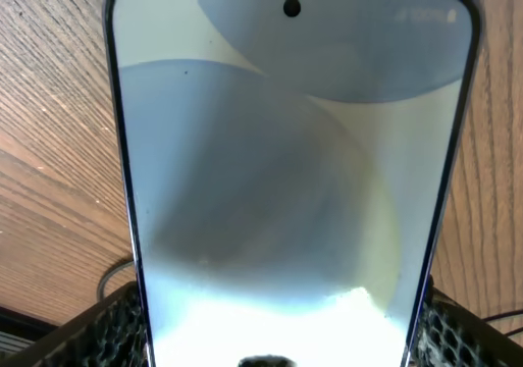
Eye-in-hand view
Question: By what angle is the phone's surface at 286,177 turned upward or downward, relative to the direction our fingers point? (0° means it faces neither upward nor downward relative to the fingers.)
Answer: Up by 4°

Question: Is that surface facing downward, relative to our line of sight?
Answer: Yes

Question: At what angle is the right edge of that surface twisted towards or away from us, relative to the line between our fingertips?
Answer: Towards by 1°

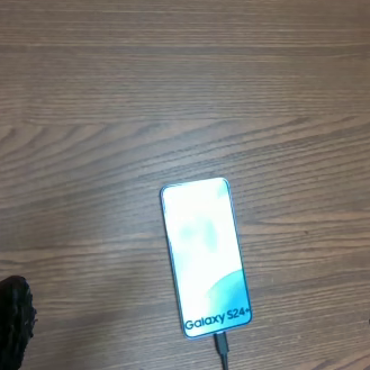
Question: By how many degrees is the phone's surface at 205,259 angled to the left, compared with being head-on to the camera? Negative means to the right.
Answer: -12

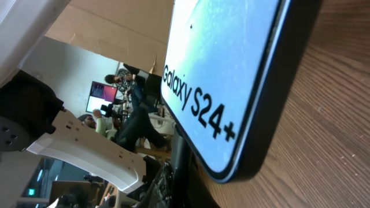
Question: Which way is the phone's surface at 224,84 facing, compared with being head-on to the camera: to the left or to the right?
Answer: Left

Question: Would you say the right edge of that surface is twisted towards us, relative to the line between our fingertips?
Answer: Yes

